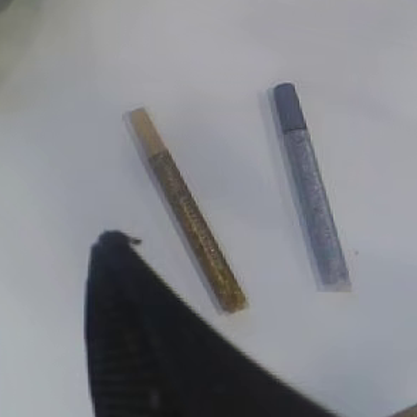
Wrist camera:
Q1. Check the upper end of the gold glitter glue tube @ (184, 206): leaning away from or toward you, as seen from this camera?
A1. away

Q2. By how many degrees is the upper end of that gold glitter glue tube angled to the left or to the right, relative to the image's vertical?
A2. left by 27 degrees

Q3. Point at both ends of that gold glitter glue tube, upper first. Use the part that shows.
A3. (135, 110) and (237, 310)

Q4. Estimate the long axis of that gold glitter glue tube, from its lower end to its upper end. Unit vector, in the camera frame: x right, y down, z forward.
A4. (-0.43, -0.88, 0.19)

